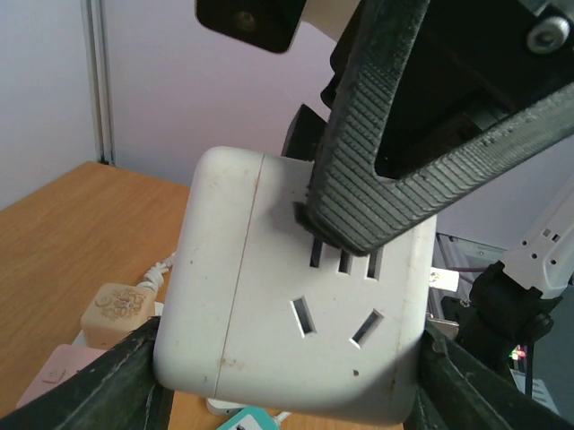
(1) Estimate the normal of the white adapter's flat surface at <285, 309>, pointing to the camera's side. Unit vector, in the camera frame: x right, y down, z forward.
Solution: (0.05, -0.16, -0.99)
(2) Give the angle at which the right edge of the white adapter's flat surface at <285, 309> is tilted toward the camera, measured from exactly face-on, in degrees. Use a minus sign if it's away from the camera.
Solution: -3
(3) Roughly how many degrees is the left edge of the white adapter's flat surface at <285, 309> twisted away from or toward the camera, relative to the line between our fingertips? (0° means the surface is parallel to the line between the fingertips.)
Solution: 3 degrees toward the camera
